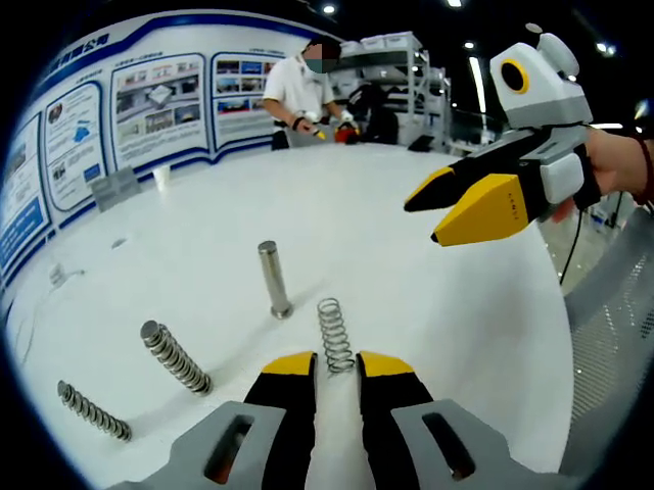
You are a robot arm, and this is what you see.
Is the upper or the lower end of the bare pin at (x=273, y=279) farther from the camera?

lower

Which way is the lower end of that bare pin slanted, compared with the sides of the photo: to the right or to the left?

right

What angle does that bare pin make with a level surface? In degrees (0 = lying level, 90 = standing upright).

89 deg

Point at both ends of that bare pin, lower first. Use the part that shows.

(x=284, y=318) and (x=264, y=241)

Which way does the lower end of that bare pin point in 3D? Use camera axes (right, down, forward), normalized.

x=0.03, y=0.84, z=0.54

